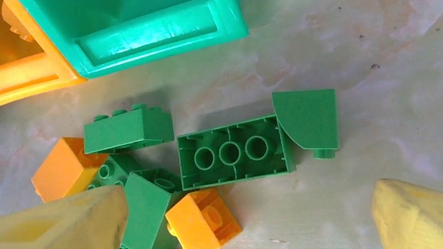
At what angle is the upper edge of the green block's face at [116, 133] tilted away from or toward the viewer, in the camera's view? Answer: 5° away
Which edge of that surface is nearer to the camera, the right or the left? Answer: right
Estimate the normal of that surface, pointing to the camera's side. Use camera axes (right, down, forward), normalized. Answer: (-0.42, -0.07, -0.90)
